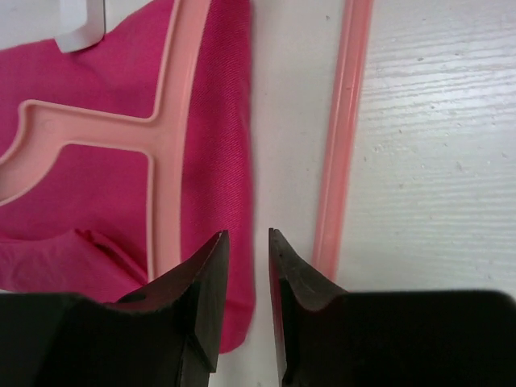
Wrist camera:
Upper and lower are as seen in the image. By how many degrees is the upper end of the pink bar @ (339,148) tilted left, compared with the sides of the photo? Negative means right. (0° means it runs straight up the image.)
-8
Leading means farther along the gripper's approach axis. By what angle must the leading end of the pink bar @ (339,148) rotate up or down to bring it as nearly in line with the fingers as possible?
Turn it 44° down.
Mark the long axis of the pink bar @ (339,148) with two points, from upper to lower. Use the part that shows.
(358,0) and (321,277)
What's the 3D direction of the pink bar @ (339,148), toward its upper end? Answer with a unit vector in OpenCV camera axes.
[0.12, -0.99, -0.07]
